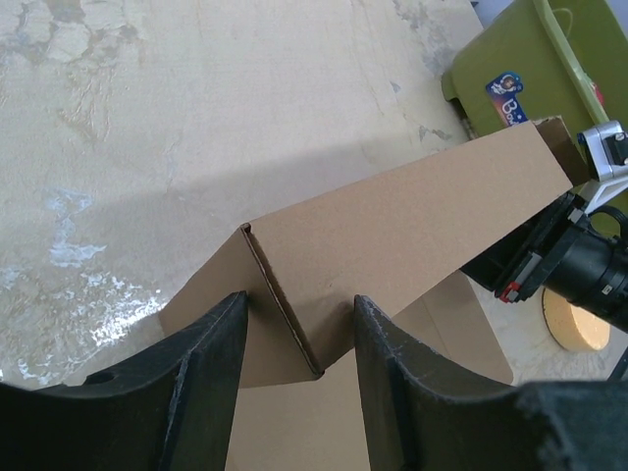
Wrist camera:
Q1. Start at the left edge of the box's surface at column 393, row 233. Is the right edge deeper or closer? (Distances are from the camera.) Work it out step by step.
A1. Normal (right, down, forward): x=0.46, y=-0.37, z=-0.81
Result: deeper

